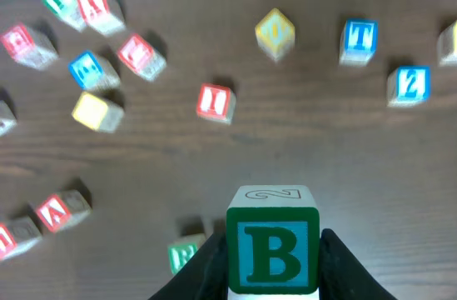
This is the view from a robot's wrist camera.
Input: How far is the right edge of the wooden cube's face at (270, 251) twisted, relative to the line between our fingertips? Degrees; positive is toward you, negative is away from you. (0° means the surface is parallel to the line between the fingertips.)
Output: 5
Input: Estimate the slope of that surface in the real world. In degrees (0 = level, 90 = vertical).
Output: 4°
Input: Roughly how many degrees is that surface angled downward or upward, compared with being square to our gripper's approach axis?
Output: up by 23°
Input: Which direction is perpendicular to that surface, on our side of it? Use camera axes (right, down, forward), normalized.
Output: [-0.22, 0.05, -0.97]
